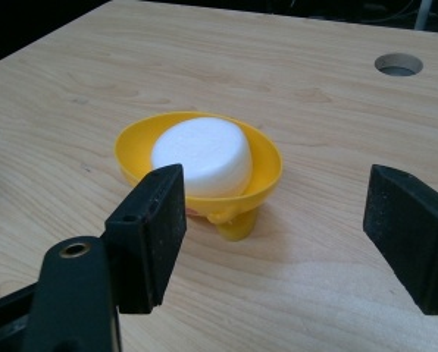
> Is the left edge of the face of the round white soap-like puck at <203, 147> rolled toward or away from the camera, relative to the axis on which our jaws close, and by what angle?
Away by 7 degrees.
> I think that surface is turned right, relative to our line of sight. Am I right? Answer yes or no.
No.
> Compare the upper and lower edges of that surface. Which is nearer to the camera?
Lower.
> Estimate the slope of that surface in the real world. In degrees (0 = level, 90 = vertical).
1 degree.
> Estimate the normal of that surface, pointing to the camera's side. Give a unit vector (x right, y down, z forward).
(-0.18, -0.67, -0.72)
